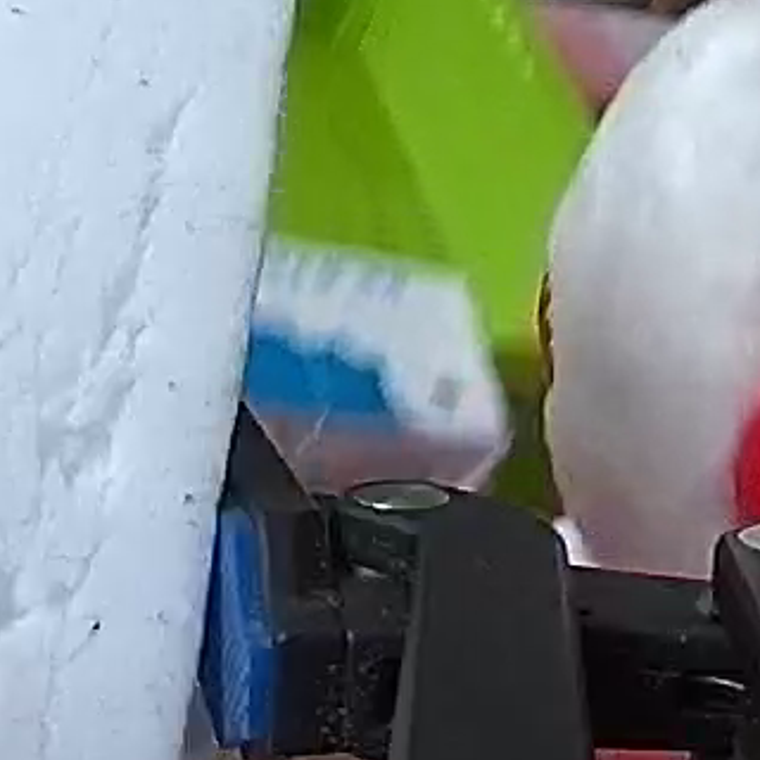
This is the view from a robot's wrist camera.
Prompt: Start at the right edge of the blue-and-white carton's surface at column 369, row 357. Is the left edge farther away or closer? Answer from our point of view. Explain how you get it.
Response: Normal (right, down, forward): [0.39, -0.63, -0.67]
Result: closer

